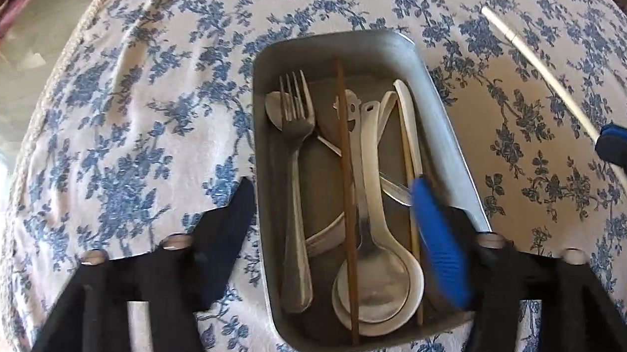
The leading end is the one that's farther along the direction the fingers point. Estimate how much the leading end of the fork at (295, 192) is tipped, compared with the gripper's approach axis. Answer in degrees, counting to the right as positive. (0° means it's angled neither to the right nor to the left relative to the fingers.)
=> -4
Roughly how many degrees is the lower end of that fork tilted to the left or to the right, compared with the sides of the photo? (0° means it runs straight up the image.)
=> 0°
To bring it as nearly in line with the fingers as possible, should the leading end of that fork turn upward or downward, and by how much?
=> Turn it down by 32°
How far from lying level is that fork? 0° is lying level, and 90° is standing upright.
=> 7°
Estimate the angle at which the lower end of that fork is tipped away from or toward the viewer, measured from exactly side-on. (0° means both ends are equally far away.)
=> Toward by 31°
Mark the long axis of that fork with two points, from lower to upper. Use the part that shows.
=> (296, 312) and (298, 70)
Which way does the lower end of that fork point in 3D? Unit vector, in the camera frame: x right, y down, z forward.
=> (0.02, 0.87, -0.49)
